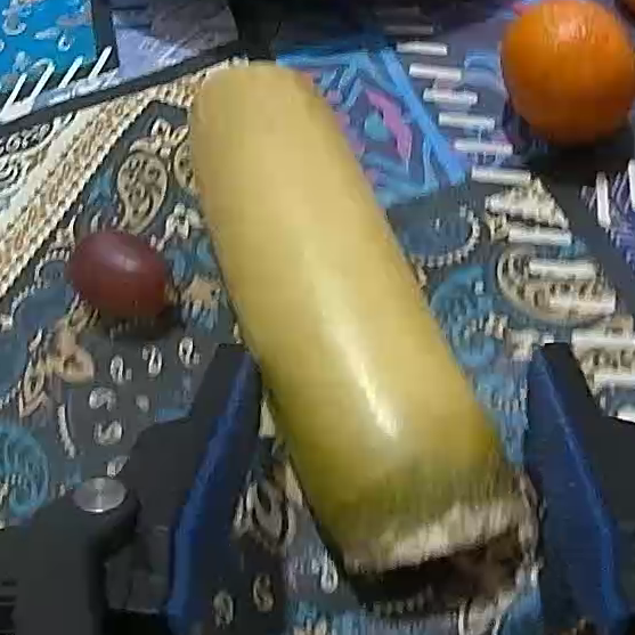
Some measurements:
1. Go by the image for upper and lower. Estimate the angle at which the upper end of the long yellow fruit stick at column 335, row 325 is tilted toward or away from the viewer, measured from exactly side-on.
30 deg away from the viewer
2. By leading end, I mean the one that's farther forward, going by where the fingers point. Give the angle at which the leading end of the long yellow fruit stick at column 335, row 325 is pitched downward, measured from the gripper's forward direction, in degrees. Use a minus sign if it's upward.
-38
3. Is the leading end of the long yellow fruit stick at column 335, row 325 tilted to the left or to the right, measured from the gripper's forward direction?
to the left
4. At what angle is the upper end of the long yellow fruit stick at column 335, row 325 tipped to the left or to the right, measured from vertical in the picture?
23 deg to the left
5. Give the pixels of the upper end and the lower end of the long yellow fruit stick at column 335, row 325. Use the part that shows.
column 232, row 63 and column 448, row 579
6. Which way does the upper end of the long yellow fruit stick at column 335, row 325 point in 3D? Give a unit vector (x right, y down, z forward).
(-0.33, -0.83, 0.44)
